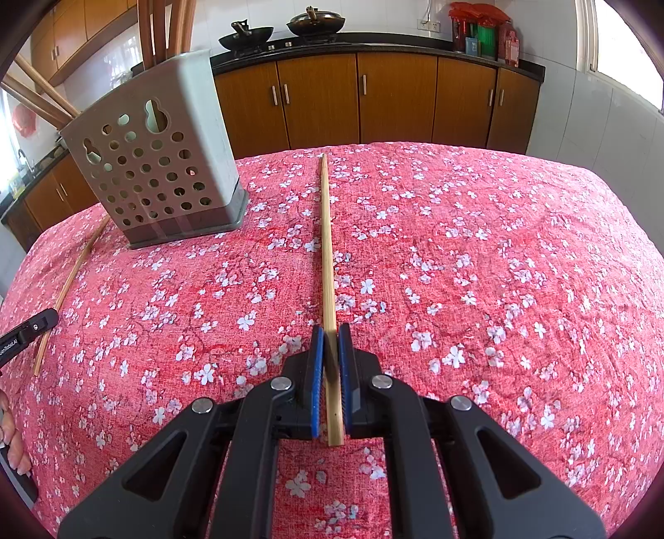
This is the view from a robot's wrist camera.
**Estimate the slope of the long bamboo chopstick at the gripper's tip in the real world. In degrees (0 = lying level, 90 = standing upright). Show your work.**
Ends: lower [335, 445]; upper [323, 153]
Axis, upper to lower (right, down, forward): x=0.04, y=0.77, z=-0.63
Up: x=-0.06, y=-0.65, z=-0.76
Result: 2 deg

